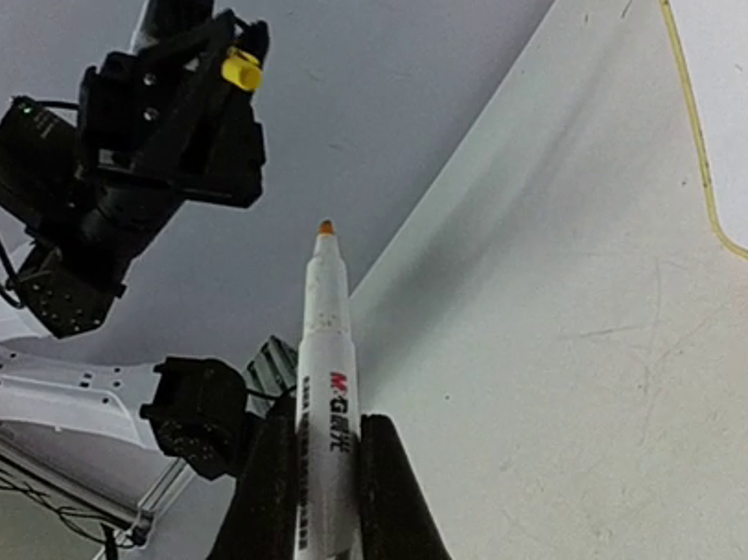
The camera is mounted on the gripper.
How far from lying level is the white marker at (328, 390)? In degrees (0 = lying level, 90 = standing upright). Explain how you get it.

Ends: lower (329, 559); upper (326, 221)
Axis, upper to lower (right, down, forward): [0.07, 0.64, -0.77]
Up: [-0.73, -0.51, -0.45]
Result: 2 degrees.

